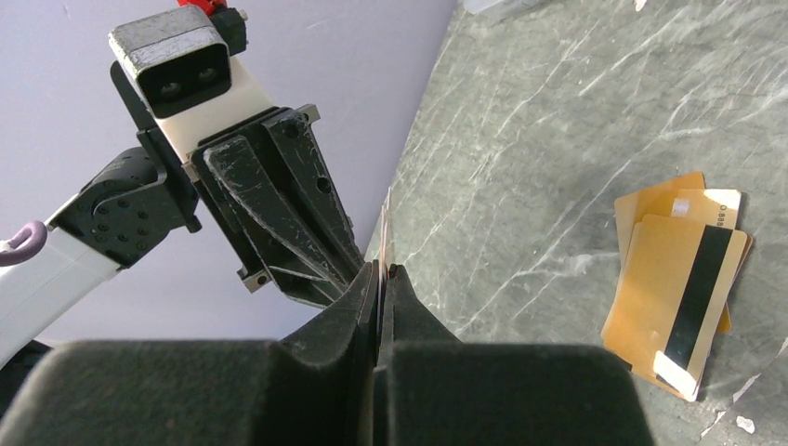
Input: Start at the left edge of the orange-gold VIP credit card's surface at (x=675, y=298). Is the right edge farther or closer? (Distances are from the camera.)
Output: closer
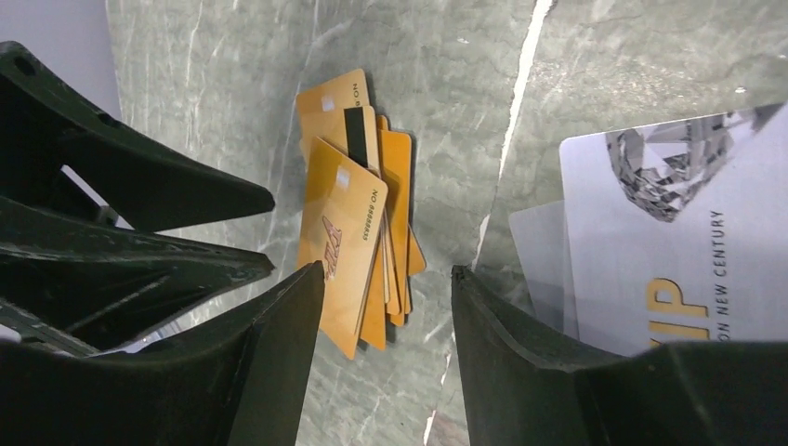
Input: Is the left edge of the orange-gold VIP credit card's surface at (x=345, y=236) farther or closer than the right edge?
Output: farther
